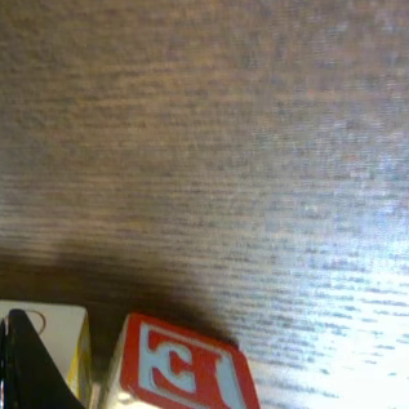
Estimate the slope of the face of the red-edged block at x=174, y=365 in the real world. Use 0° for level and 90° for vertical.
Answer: 90 deg
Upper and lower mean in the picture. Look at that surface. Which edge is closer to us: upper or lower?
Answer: lower
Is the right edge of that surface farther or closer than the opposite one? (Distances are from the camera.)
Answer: farther
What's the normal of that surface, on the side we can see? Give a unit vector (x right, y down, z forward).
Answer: [0.32, -0.89, -0.32]
